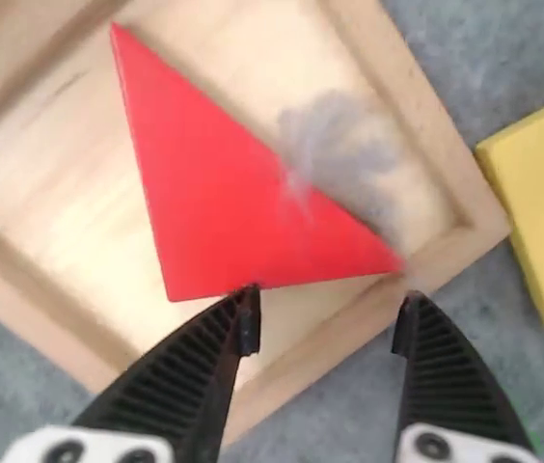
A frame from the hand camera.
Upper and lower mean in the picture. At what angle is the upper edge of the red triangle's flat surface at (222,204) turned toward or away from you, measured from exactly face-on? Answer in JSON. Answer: {"direction": "toward", "degrees": 13}
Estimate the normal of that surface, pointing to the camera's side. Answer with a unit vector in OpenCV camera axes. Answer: x=0.05, y=0.28, z=-0.96
